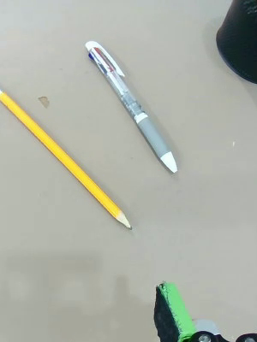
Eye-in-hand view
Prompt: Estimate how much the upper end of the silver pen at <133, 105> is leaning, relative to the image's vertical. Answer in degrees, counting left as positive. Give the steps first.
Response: Ends: upper <89, 40>; lower <173, 173>
Result: 33

